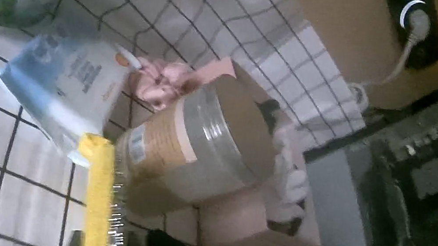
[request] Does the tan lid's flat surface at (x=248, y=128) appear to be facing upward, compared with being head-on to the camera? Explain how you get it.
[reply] Normal (right, down, forward): [0.83, -0.38, -0.42]
Result: yes
